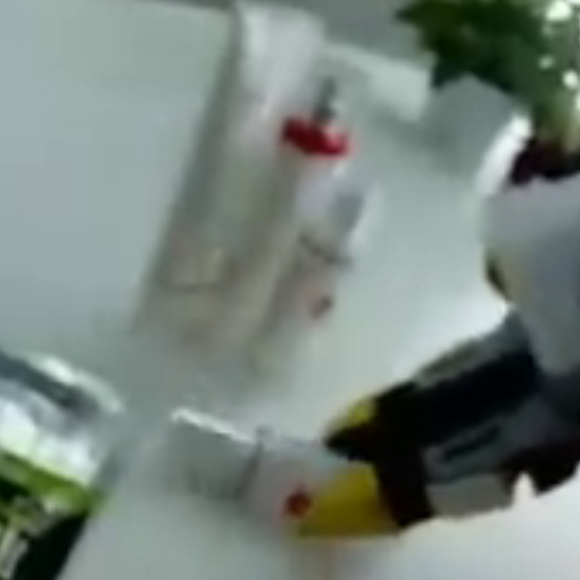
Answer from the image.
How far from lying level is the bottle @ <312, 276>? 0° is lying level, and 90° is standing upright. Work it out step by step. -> Ends: lower <262, 370>; upper <359, 182>
Axis, upper to lower (right, down, forward): (-0.43, 0.82, 0.37)
Up: (0.41, -0.79, -0.45)
Result: 85 deg
